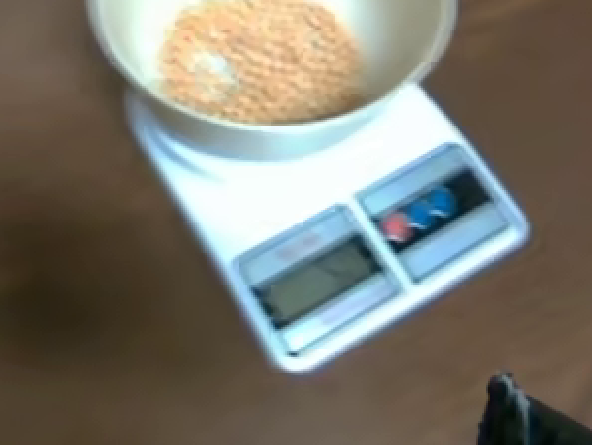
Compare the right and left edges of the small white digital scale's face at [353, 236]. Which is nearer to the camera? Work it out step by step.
Normal (right, down, forward): (0.17, -0.33, -0.93)
Result: left

